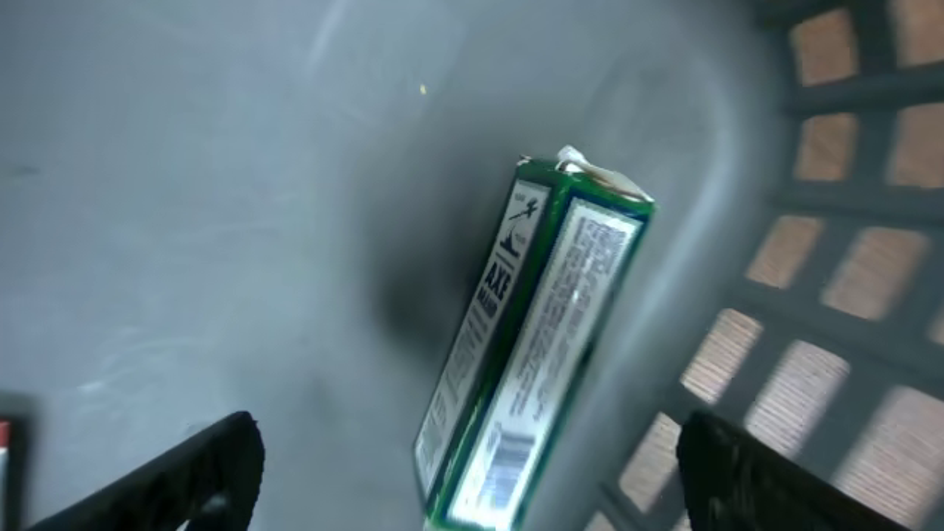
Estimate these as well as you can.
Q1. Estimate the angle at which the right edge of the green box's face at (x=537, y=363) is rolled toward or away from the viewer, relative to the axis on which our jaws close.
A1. 9° away

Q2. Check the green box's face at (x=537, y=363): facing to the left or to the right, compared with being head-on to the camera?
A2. right

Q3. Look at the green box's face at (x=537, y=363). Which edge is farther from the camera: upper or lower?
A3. lower

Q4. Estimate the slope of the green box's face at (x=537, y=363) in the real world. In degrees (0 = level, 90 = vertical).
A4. 3°

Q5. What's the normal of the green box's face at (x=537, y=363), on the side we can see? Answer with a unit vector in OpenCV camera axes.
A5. (0.15, 0.24, -0.96)

